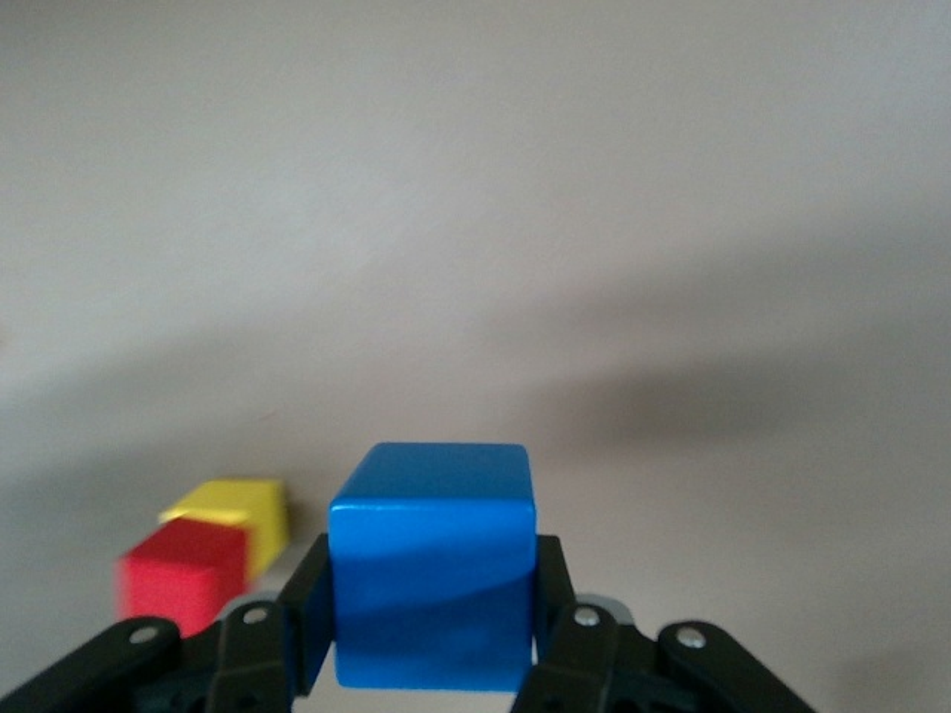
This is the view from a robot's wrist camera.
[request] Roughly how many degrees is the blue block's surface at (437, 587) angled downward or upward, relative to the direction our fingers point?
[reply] 1° upward
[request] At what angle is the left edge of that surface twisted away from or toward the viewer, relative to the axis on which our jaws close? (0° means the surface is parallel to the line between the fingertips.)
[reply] 3° away from the viewer
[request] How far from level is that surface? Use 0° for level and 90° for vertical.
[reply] 7°
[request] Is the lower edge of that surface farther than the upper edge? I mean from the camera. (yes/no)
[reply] Yes
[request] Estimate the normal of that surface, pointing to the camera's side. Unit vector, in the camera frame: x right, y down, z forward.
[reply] (-0.04, 0.09, -0.99)
